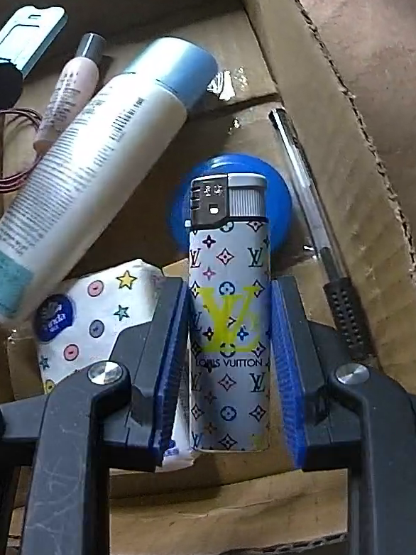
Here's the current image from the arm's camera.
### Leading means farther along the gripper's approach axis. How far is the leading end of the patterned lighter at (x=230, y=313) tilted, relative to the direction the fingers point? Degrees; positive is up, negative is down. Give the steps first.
Ends: upper (x=230, y=173); lower (x=230, y=451)
Axis, lower to upper (right, down, forward): (0.01, -0.99, 0.15)
Fingers: (0.04, -0.47, 0.88)
Result: 54

